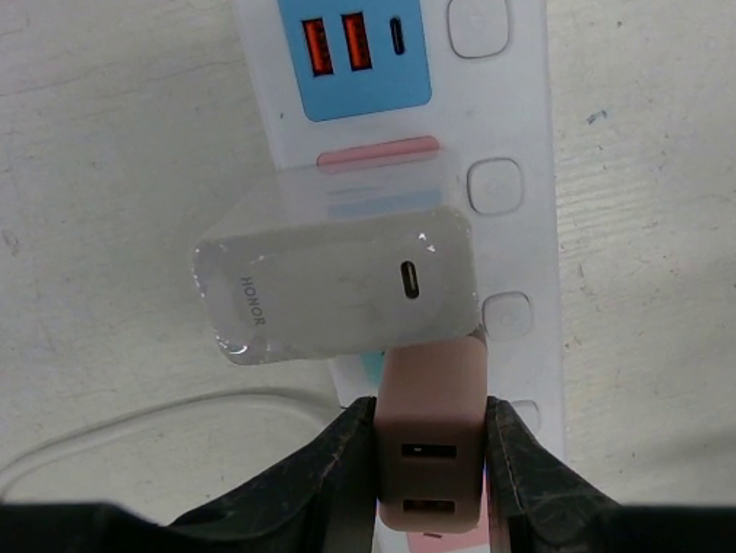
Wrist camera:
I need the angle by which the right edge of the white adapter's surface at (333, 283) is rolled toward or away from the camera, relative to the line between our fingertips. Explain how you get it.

Normal (right, down, forward): x=-0.06, y=0.36, z=-0.93
Line between the fingertips: x=0.99, y=-0.01, z=-0.16
Result: 5 degrees away

